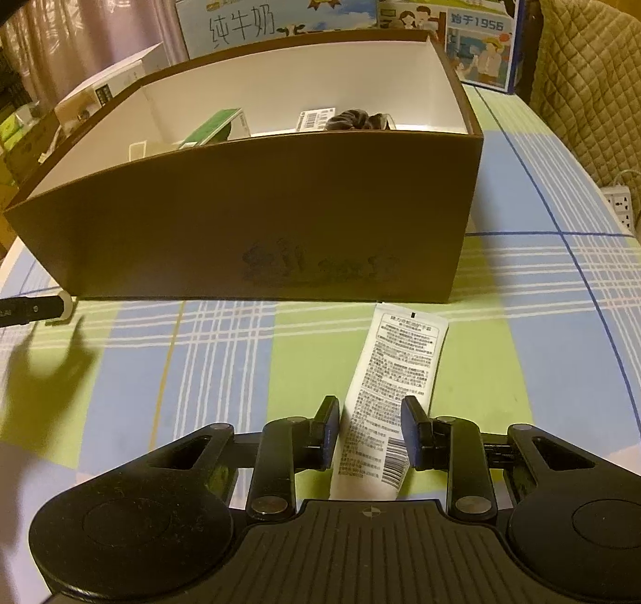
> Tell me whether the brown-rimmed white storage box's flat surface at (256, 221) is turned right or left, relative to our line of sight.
left
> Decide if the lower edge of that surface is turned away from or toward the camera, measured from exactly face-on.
away from the camera
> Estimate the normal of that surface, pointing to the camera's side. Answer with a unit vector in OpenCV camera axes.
x=-0.14, y=0.82, z=-0.55
